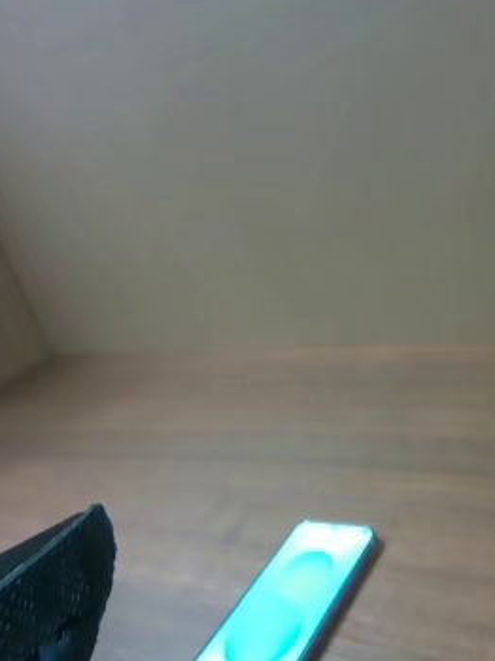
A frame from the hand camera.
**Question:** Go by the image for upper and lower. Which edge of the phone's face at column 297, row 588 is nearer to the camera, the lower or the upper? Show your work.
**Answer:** Normal (right, down, forward): x=-0.33, y=-0.89, z=-0.30
Result: lower

